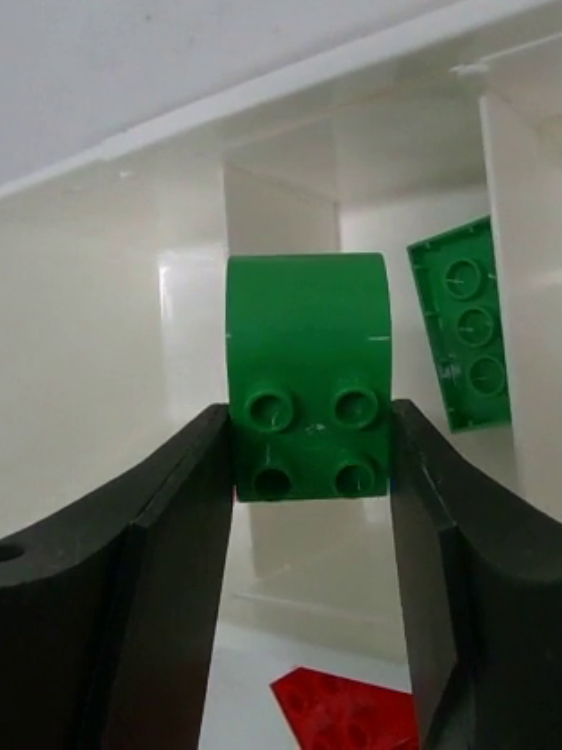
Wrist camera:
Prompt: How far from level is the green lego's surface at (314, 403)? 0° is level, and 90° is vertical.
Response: 40 deg

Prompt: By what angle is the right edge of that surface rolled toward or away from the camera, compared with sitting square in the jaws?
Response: 3 deg away

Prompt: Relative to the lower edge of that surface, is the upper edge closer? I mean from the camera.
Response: yes

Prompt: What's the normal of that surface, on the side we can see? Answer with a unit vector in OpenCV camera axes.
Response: [-0.02, 0.25, -0.97]

